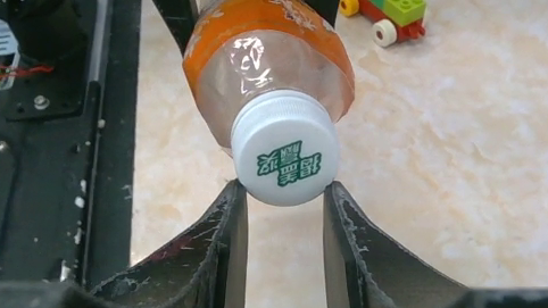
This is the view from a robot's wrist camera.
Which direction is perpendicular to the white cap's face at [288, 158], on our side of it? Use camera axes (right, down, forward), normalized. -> x=0.05, y=0.54, z=-0.84
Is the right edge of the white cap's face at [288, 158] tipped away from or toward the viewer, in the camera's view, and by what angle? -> away from the viewer by 5 degrees
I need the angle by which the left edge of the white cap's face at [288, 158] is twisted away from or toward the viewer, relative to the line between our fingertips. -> toward the viewer by 5 degrees
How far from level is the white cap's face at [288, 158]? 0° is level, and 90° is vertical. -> 70 degrees
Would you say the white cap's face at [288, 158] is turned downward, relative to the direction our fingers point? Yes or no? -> no
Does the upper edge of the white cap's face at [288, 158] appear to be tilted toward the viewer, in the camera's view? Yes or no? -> yes
